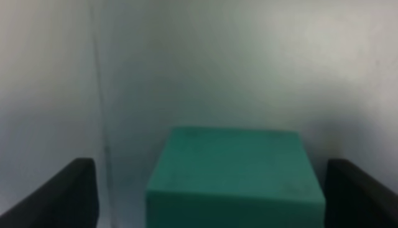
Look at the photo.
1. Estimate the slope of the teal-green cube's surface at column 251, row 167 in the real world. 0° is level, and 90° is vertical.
82°.
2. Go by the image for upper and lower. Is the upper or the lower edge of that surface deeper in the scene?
The upper edge.
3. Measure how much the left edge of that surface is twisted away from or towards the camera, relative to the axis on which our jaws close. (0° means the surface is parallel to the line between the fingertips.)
1° towards the camera.
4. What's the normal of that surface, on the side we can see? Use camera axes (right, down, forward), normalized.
(0.01, -0.90, -0.44)
